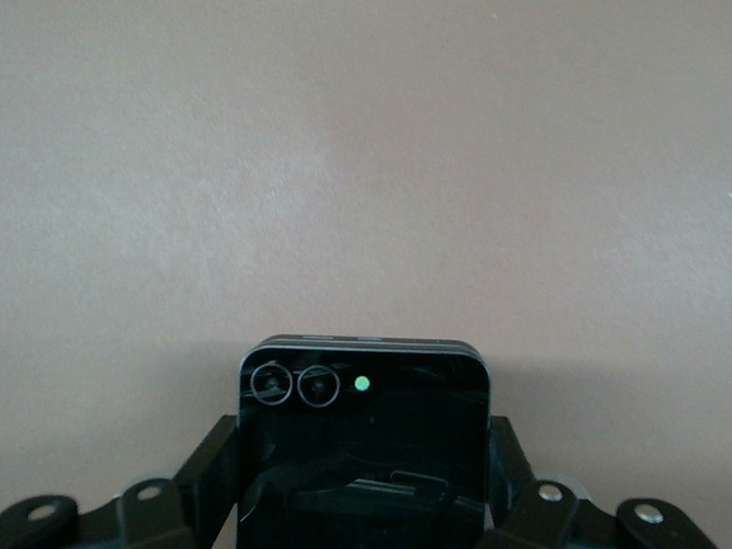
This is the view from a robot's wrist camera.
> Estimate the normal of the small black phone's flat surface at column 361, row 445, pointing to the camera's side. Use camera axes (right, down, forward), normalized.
x=-0.07, y=0.07, z=-1.00
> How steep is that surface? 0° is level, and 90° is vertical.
10 deg
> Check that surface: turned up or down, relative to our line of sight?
Down
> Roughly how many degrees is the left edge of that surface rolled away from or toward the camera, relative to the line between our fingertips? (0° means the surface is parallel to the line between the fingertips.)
0 deg
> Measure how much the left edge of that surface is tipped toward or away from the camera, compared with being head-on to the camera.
Away from the camera by 4 deg
